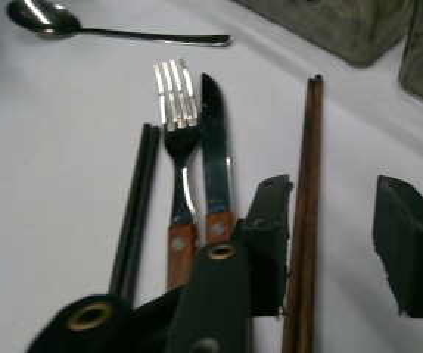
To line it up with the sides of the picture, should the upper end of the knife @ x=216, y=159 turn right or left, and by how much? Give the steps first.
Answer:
Ends: upper x=209, y=74; lower x=223, y=241
Result: turn it right by 5 degrees
